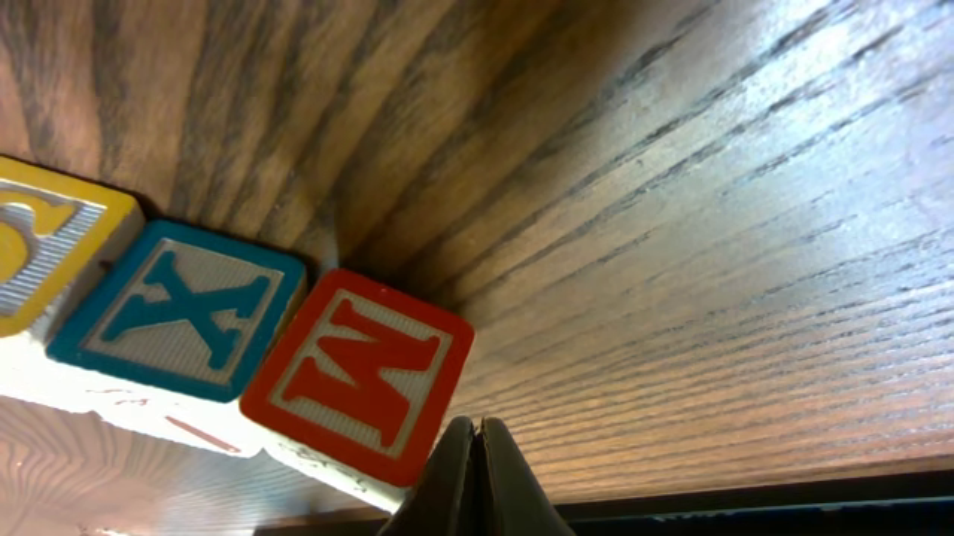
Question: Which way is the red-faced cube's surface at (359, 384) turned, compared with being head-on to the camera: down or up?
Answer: Up

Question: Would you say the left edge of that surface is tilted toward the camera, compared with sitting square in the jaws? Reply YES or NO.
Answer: YES

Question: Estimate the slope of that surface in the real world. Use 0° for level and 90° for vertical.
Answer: 84°

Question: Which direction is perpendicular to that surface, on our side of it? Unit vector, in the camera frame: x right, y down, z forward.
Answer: (0.25, -0.49, -0.83)

